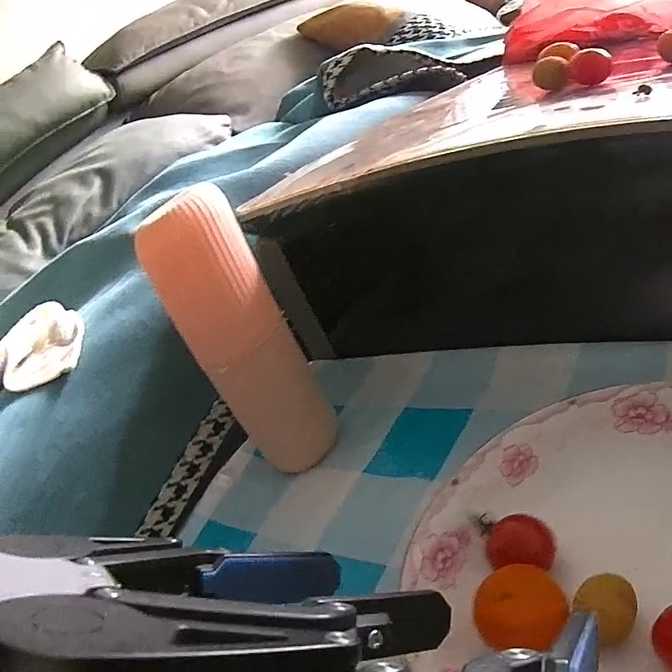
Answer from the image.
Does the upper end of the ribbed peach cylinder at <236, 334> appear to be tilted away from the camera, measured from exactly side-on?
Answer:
No
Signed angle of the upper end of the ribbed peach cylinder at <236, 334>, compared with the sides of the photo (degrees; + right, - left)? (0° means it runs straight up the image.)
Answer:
-30
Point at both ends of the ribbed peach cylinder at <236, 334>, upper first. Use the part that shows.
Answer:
<167, 201> and <316, 462>
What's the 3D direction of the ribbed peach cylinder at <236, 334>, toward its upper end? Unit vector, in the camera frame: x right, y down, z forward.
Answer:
x=-0.44, y=-0.80, z=-0.41
